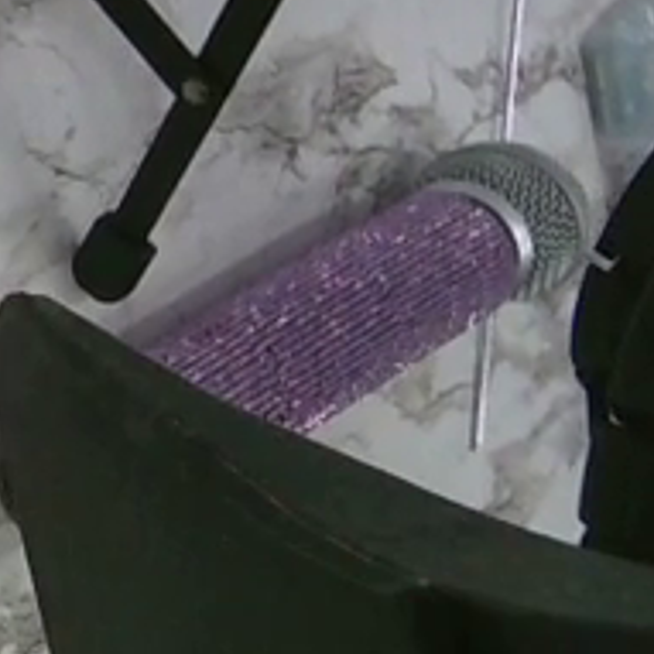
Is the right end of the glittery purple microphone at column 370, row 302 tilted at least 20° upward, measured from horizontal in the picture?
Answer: yes
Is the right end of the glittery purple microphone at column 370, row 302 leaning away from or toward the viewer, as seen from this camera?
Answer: away from the viewer
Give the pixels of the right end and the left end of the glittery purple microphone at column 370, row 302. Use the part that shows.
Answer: column 574, row 180 and column 185, row 412
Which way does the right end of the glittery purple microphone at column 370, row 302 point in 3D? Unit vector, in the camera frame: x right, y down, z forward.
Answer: [0.51, -0.34, 0.79]
